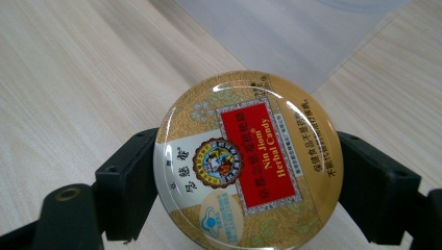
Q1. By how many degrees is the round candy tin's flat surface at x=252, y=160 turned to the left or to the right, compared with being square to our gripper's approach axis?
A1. 0°.

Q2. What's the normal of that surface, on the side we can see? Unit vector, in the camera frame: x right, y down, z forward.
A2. [0.00, -0.28, -0.96]

